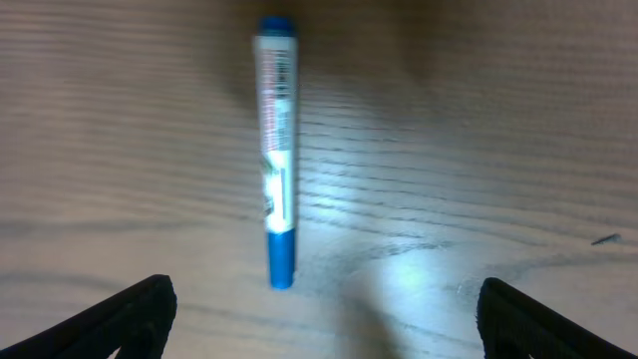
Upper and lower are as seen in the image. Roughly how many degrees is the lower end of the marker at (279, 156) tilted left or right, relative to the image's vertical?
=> right by 1 deg
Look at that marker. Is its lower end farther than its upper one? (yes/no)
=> yes
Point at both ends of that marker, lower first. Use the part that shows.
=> (282, 288) and (276, 17)
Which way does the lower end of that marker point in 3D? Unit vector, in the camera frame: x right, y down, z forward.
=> x=-0.03, y=0.92, z=0.39
